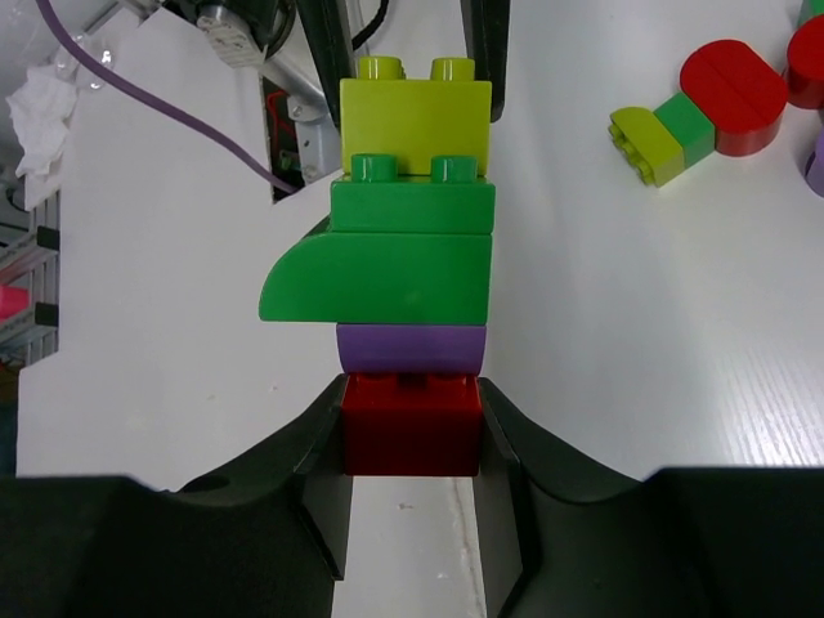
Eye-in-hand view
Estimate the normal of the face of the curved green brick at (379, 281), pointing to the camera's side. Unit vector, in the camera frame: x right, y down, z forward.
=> [-0.05, 0.35, -0.94]
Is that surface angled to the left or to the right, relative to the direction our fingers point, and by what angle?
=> Left by 3 degrees
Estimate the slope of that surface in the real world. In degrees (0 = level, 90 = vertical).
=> 40 degrees
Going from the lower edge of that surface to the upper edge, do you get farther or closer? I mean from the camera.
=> Closer
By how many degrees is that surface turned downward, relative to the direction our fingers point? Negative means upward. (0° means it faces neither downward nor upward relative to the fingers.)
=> -28
